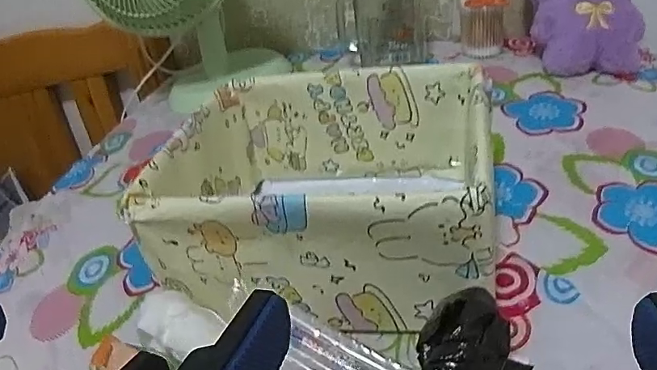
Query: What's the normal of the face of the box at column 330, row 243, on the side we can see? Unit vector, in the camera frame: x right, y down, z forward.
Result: x=-0.20, y=0.59, z=-0.78
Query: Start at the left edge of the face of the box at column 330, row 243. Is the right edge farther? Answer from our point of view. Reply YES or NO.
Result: NO
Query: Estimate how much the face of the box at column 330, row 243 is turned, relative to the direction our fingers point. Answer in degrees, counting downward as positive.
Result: 19
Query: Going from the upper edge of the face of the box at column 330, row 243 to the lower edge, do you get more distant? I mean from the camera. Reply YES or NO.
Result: YES
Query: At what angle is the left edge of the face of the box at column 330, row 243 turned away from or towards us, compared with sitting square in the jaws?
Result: towards us by 1°
